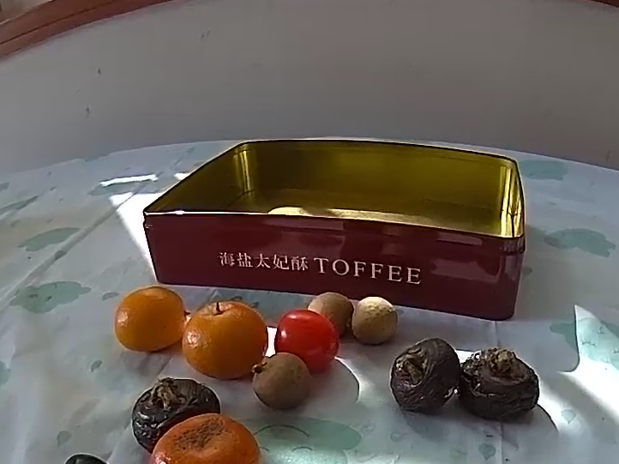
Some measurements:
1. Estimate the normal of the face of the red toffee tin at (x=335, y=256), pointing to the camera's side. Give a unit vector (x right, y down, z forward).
x=-0.31, y=0.34, z=-0.89
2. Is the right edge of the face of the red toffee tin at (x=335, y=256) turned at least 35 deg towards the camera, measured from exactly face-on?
no
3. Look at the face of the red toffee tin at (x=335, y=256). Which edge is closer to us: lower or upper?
the upper edge
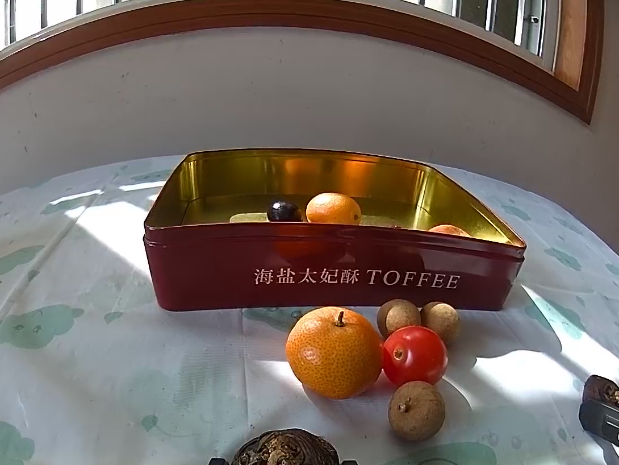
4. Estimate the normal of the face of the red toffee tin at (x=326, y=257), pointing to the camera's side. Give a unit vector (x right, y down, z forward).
x=0.14, y=0.42, z=-0.89
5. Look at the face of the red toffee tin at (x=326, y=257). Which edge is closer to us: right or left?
the left edge
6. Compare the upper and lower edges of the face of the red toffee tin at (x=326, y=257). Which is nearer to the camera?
the upper edge
